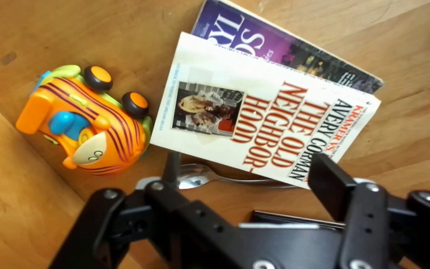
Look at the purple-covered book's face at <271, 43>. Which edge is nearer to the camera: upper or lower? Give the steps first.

Normal (right, down, forward): x=-0.03, y=0.61, z=-0.79
Result: upper

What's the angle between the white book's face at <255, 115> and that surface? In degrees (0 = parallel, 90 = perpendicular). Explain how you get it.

Normal (right, down, forward): x=-0.01, y=0.50, z=-0.86
Other normal: x=-0.03, y=0.61, z=-0.79
Result: 7 degrees

